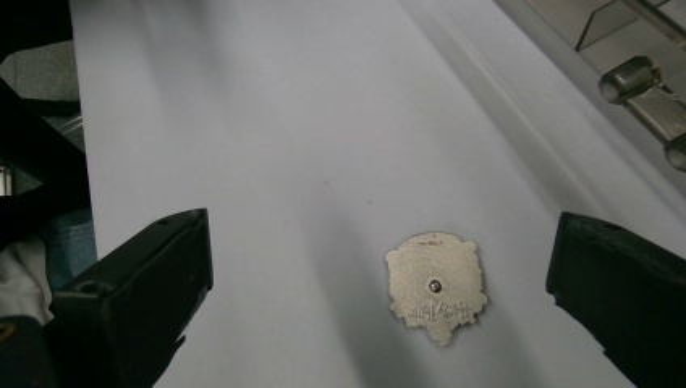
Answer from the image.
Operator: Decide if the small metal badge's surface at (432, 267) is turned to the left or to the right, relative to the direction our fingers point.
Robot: Left.
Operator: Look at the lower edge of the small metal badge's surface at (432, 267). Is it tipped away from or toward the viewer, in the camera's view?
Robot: Toward.
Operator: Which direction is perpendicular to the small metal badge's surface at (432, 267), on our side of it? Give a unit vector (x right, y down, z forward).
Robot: (-0.27, -0.36, -0.89)
